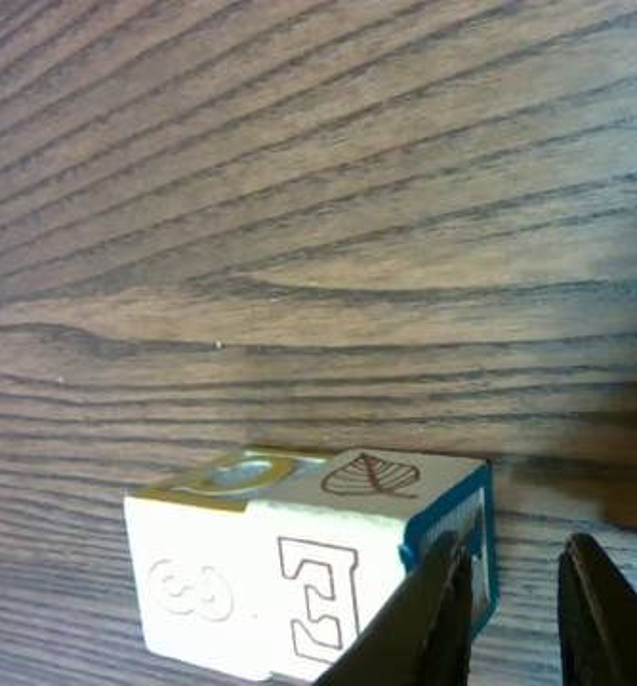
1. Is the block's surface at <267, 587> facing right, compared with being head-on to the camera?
No.
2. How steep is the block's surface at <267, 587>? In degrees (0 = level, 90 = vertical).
2 deg.
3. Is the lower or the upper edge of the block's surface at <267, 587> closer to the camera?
The upper edge.
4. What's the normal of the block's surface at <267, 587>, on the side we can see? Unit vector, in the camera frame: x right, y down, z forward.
(-0.61, 0.13, -0.78)
